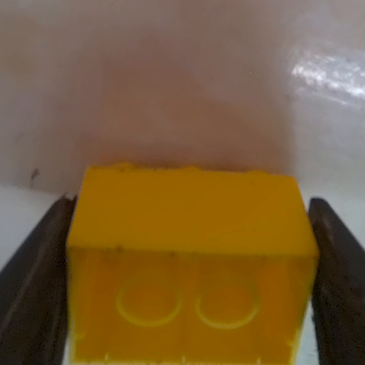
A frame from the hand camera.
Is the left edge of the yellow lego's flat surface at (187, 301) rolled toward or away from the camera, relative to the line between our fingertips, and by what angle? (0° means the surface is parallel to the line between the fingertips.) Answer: Toward by 1 deg
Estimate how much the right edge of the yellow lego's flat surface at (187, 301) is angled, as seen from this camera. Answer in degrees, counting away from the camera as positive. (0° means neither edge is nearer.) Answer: 2
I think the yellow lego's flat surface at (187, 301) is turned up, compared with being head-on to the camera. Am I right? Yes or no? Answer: No
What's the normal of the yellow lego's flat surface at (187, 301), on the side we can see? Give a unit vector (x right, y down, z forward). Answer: x=0.01, y=0.52, z=-0.85
